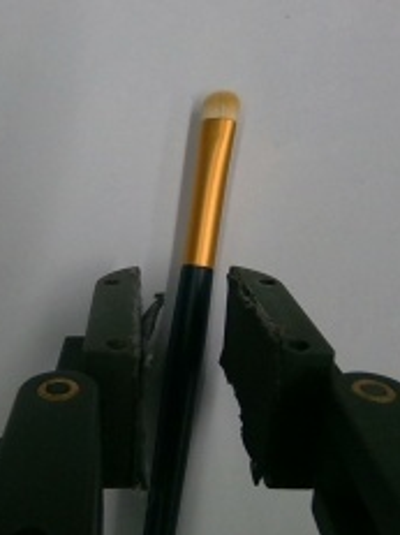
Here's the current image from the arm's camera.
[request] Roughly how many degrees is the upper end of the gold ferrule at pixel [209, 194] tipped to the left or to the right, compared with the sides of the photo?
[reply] 8 deg right.
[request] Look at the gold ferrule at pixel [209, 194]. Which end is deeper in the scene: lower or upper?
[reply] Upper.
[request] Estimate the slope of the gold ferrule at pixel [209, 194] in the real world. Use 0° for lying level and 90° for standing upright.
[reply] 1 deg.
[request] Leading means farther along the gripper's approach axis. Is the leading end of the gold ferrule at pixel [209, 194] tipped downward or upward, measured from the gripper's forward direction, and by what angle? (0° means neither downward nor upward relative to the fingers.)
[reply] 64 deg up.
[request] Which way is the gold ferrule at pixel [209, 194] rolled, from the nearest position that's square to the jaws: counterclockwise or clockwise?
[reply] CW.
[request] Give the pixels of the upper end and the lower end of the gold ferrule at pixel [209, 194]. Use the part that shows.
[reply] [219, 118] and [198, 266]
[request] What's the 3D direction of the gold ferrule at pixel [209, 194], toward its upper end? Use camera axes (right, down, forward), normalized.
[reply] [0.14, -0.97, 0.19]
